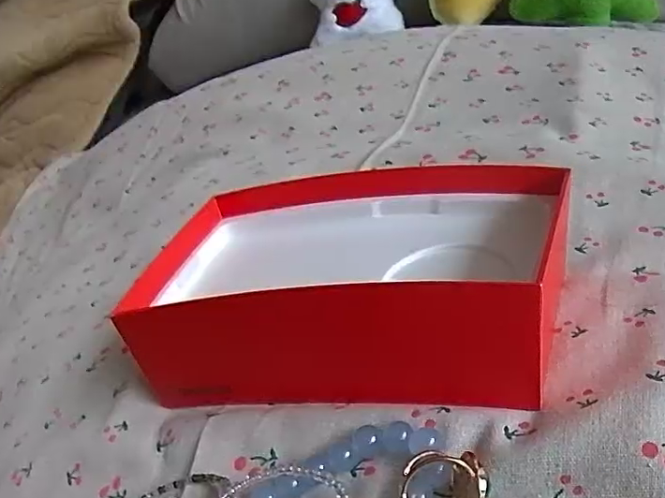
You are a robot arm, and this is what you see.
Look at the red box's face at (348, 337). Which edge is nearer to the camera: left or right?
the right edge
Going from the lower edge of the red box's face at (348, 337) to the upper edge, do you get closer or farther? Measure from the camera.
closer
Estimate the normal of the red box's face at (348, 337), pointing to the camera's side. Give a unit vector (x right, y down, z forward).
(-0.36, 0.52, -0.78)
